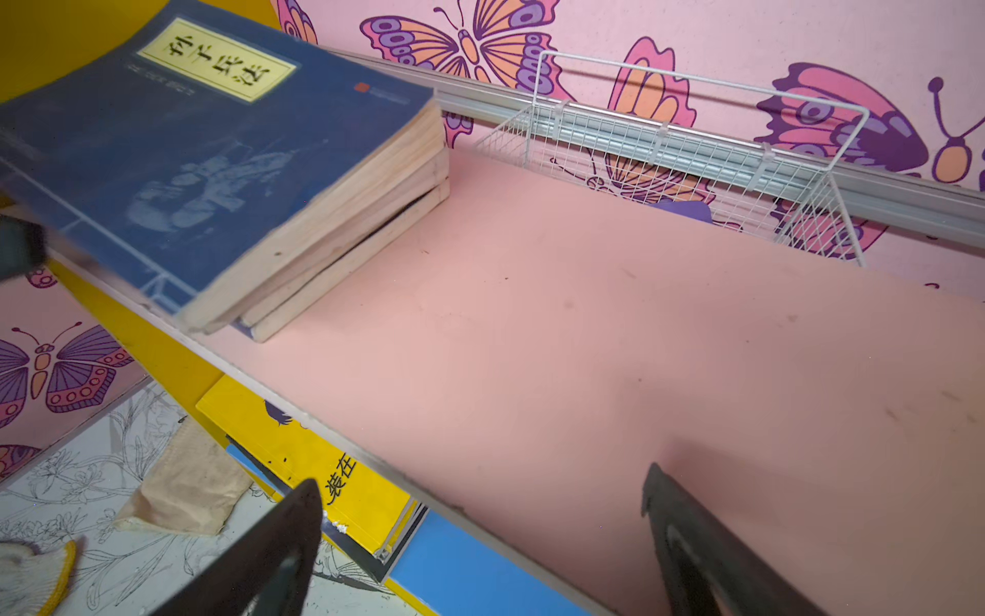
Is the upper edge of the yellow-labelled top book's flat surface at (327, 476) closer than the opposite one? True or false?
false

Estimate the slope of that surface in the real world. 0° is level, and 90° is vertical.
10°

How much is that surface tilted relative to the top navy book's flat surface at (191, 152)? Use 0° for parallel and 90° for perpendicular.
5°

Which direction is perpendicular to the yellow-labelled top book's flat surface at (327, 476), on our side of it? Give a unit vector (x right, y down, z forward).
[0.03, -0.59, -0.81]

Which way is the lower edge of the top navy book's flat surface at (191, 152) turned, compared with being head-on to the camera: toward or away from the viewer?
toward the viewer

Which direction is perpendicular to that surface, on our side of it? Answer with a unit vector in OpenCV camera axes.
[0.00, -0.52, -0.86]

